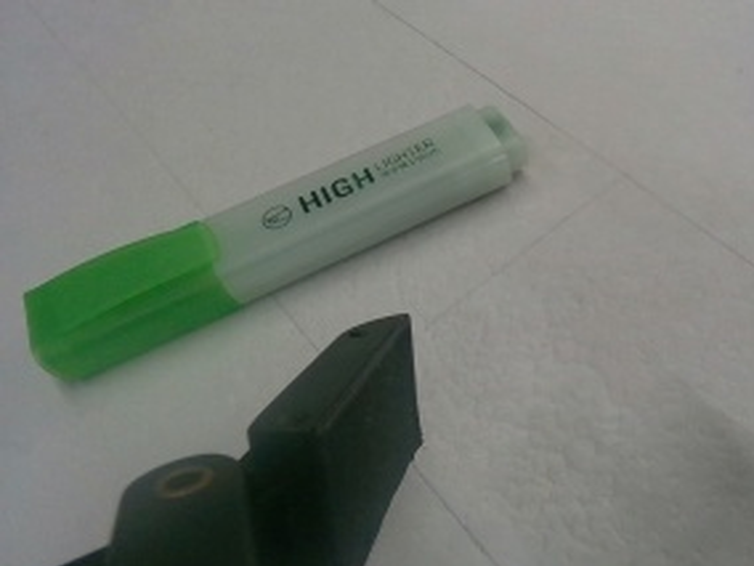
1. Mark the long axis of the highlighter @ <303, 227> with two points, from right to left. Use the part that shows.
<516, 130> and <29, 351>
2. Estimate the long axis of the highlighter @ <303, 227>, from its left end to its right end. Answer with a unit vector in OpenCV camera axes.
[0.88, -0.47, 0.04]
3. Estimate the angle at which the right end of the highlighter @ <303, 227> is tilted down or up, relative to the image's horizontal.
up by 24 deg
